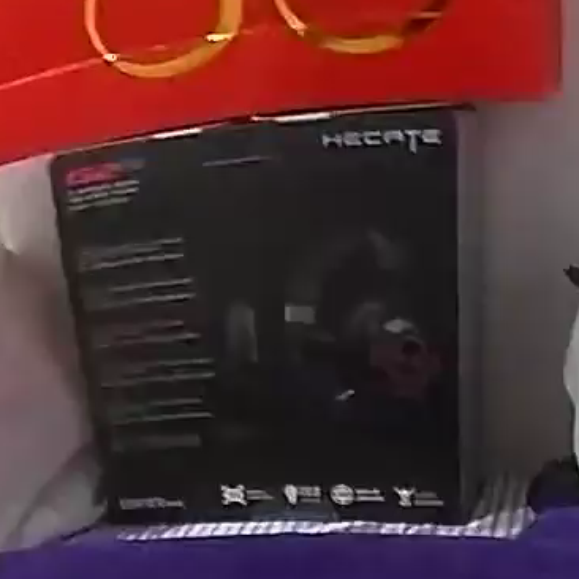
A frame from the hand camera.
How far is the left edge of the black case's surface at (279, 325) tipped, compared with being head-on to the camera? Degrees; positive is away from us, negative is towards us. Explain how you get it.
Normal (right, down, forward): [-0.27, 0.21, -0.94]
Result: 17
